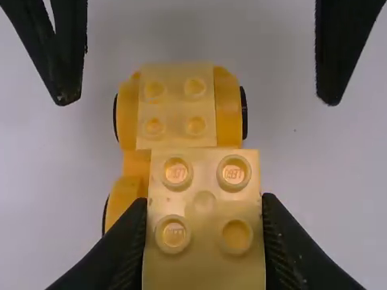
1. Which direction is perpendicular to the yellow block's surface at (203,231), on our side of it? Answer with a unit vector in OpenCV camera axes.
(-0.06, -0.29, -0.96)
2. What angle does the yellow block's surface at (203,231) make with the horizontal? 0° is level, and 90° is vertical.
1°
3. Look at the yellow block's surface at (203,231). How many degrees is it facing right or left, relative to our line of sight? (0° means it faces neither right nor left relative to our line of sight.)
2° left
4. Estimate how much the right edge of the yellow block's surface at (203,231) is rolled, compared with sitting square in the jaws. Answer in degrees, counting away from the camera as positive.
-2
